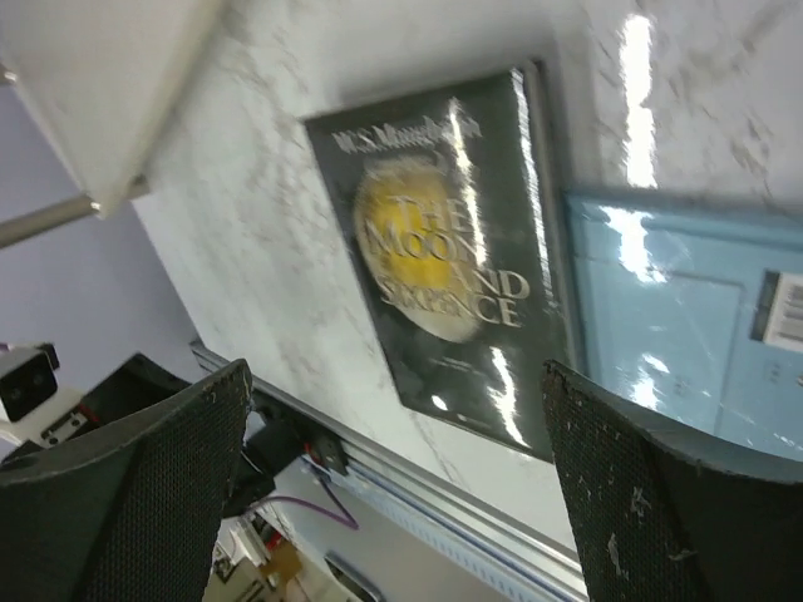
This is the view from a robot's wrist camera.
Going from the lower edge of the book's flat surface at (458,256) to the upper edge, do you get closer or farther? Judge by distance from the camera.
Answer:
Closer.
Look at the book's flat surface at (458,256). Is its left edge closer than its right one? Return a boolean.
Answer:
False
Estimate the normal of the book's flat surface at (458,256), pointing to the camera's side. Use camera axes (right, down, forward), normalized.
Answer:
x=-0.66, y=0.49, z=-0.58
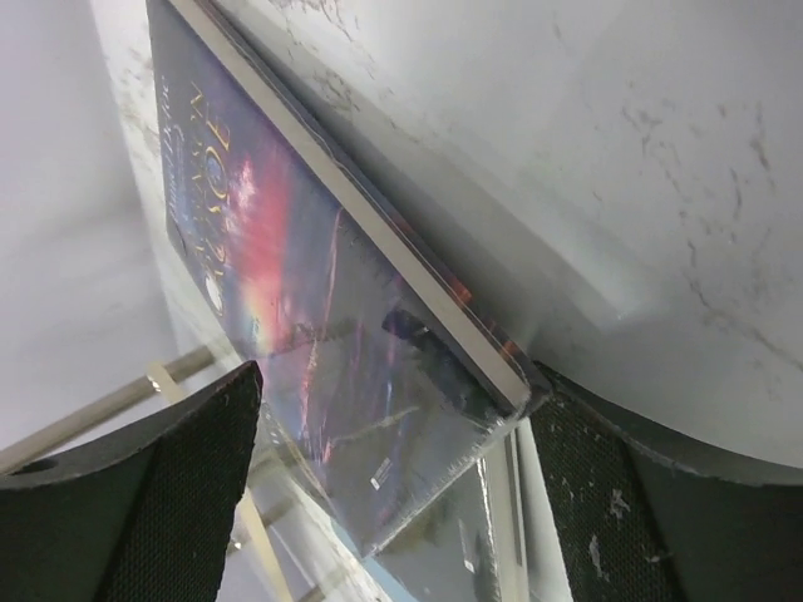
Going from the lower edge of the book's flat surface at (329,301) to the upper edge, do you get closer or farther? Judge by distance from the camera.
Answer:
Closer.
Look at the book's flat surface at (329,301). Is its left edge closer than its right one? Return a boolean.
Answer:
False
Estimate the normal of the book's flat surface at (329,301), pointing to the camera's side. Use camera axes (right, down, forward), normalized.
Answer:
x=-0.74, y=0.32, z=-0.59
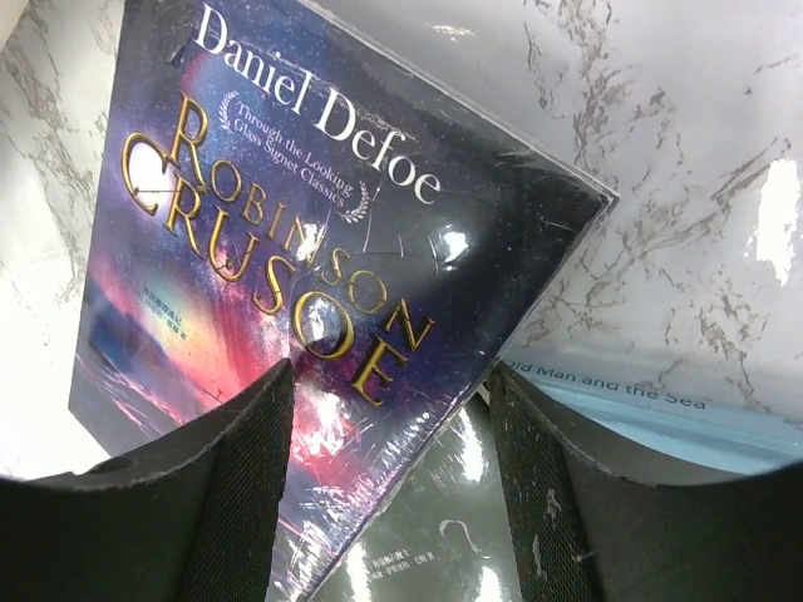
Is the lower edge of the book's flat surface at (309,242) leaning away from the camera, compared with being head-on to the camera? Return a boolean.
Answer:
True
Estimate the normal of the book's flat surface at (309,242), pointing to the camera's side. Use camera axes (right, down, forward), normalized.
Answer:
x=-0.46, y=0.28, z=-0.84
